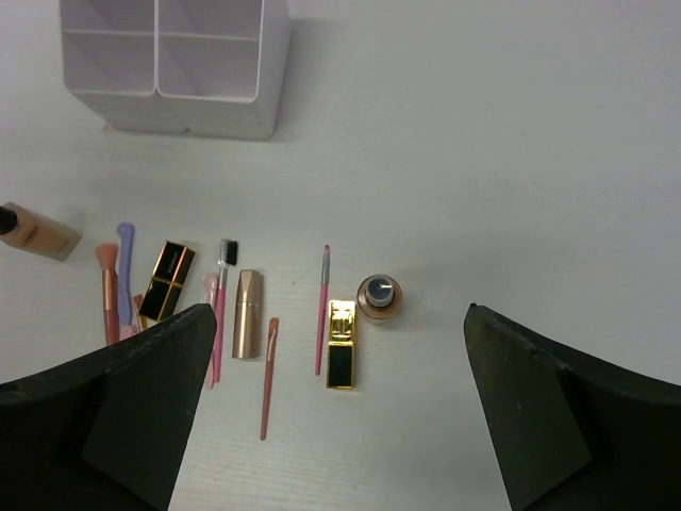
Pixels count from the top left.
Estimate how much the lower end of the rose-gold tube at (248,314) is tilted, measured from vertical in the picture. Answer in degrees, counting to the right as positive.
-4

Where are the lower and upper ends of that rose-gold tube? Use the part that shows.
(244,359) and (251,270)

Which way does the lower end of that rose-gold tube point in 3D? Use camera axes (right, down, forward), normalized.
(-0.03, 0.97, -0.23)

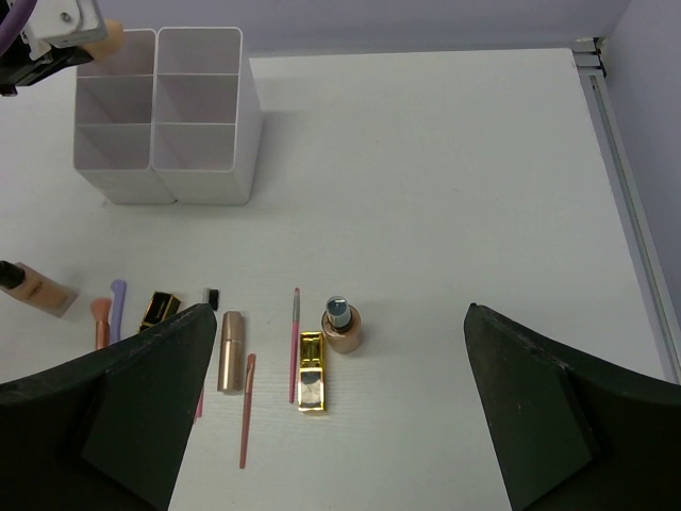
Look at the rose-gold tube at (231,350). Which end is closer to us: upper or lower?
lower

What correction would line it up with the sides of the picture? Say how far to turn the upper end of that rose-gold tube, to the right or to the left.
turn it 4° left

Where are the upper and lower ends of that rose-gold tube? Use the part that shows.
(234,311) and (228,391)

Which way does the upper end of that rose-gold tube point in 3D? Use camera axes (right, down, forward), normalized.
(-0.03, -0.91, 0.40)

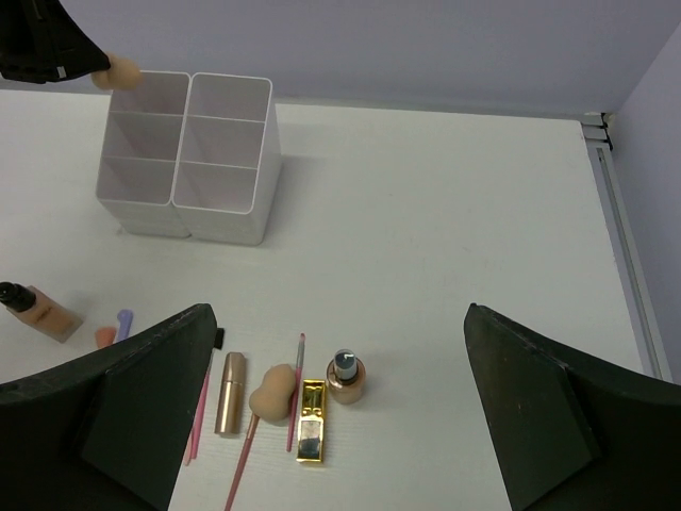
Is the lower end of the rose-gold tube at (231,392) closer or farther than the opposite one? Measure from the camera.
closer

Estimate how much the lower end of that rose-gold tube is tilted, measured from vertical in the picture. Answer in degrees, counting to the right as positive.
-8

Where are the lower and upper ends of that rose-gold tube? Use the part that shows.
(226,434) and (237,352)

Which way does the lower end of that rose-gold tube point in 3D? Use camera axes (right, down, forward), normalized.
(-0.01, 0.86, -0.51)

